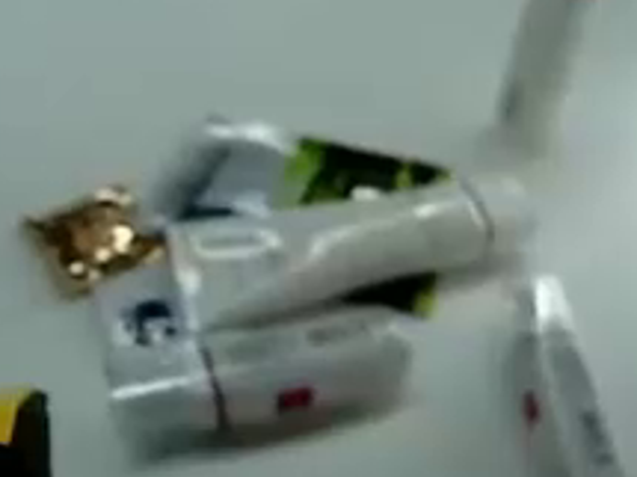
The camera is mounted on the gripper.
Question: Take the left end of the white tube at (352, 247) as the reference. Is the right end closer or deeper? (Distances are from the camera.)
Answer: deeper

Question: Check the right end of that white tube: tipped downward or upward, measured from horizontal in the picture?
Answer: upward

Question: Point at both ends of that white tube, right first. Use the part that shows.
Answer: (528, 202) and (176, 285)

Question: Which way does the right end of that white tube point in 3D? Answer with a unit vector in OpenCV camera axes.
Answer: [0.95, -0.22, 0.21]

